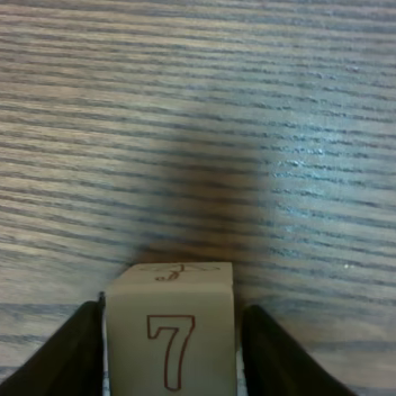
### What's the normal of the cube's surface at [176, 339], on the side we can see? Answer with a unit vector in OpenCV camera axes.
[-0.03, -0.05, -1.00]

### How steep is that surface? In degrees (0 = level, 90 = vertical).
4 degrees

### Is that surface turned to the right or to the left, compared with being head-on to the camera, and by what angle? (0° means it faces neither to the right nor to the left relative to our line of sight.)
5 degrees left

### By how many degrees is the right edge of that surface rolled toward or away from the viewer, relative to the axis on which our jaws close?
4 degrees toward

